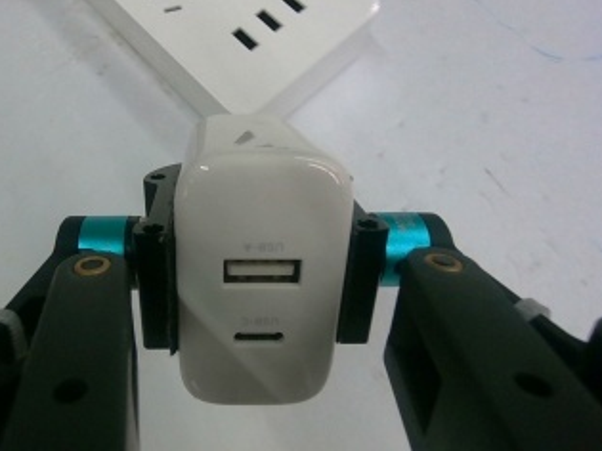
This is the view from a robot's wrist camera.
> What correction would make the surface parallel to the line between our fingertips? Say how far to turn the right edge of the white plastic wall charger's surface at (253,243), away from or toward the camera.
turn it away from the camera by 1°
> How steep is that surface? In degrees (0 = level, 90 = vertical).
34°
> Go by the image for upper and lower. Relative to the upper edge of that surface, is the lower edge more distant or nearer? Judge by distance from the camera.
more distant
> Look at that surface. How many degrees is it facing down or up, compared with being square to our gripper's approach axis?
down by 1°
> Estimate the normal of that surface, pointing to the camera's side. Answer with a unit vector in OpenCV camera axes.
[0.18, 0.34, -0.92]
